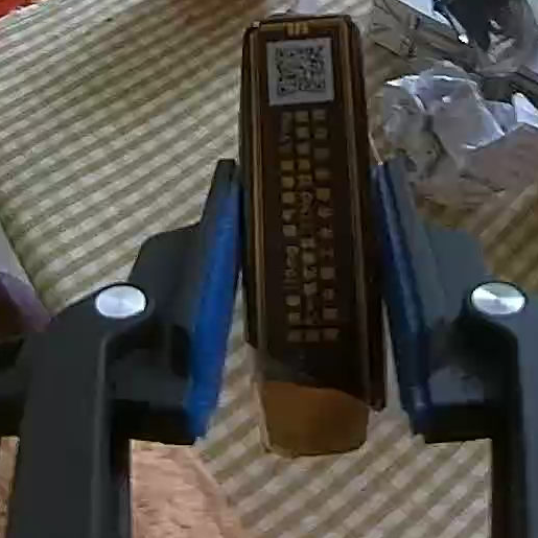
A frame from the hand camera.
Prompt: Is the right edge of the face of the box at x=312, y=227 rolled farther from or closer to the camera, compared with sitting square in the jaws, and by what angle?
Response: 5° closer.

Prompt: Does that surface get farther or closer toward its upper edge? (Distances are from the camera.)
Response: Farther.

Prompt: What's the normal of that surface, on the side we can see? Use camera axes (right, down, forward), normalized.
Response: (-0.14, -0.15, -0.98)

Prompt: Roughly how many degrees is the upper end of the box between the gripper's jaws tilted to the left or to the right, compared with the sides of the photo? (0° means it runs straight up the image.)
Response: 4° left.

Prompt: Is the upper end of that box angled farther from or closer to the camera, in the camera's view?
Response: Farther.

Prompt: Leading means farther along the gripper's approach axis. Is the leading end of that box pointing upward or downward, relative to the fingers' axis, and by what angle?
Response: 44° up.

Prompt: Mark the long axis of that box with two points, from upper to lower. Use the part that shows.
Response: x=292, y=16 and x=327, y=454

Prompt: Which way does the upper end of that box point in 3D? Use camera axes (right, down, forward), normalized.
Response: (-0.05, -0.99, 0.15)

